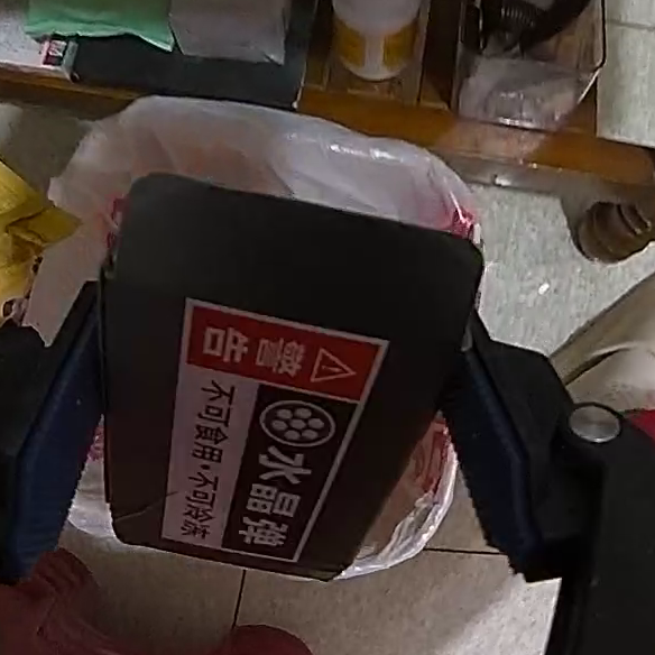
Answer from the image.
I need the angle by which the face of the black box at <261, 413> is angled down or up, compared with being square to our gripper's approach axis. down by 10°
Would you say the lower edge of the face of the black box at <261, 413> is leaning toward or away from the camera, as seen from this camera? away from the camera
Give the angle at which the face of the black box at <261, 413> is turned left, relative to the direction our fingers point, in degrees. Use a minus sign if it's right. 7
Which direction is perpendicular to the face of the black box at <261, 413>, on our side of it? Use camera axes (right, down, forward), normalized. x=-0.06, y=0.65, z=-0.75
